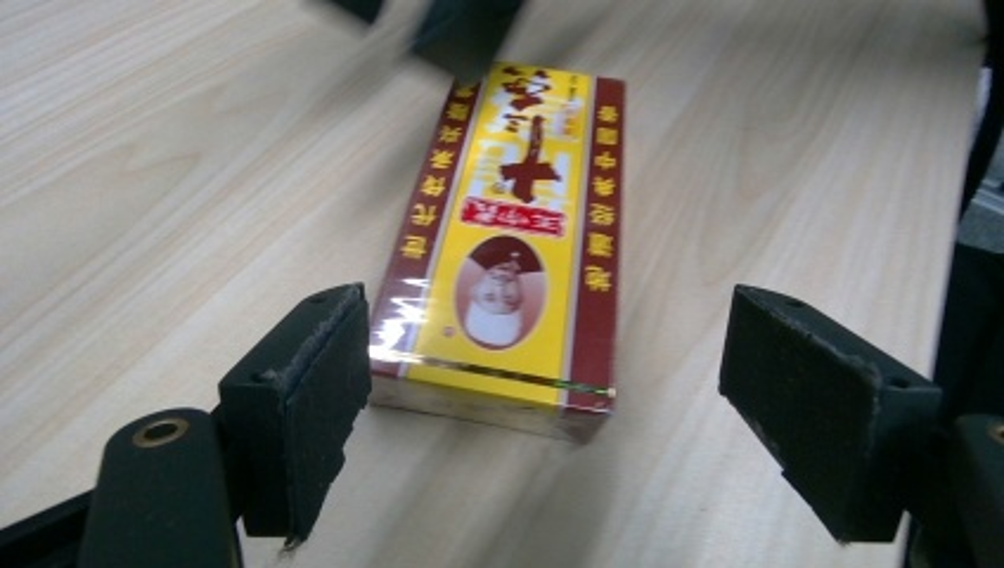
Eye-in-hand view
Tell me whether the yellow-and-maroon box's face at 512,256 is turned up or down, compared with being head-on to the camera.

Up

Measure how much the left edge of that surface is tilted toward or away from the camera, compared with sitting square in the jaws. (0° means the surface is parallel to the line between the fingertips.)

4° toward

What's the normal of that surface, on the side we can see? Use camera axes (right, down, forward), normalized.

(0.07, -0.51, -0.86)

